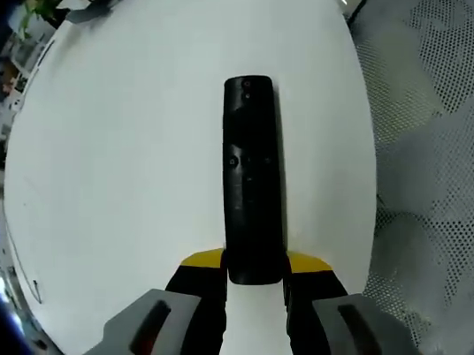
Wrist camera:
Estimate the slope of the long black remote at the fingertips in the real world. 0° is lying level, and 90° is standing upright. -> 2°
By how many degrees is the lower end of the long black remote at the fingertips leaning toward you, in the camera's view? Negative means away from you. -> 2
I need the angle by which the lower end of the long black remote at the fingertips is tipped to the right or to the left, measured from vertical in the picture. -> to the right by 2°
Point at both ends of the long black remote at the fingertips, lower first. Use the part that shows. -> (x=254, y=284) and (x=247, y=76)
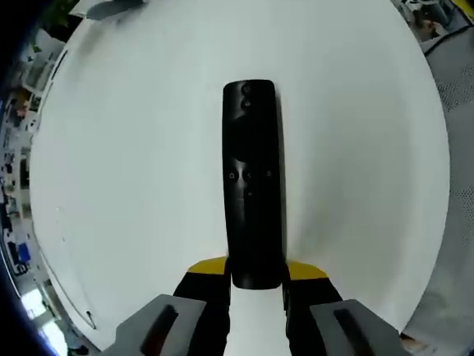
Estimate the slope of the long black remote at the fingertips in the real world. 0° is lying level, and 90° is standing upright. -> 0°
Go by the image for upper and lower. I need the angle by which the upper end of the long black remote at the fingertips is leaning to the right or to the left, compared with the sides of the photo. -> to the left by 2°
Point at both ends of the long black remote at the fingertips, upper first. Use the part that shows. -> (x=250, y=80) and (x=256, y=289)
